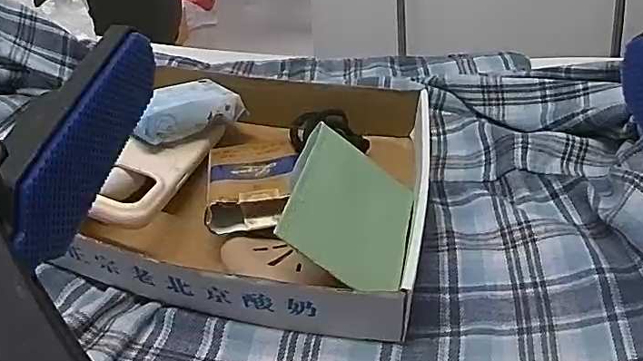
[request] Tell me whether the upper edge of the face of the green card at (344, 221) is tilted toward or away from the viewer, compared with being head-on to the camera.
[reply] Away.
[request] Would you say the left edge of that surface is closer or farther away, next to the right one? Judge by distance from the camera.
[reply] Closer.
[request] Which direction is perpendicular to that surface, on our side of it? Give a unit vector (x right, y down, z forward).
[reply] (0.61, -0.52, -0.60)
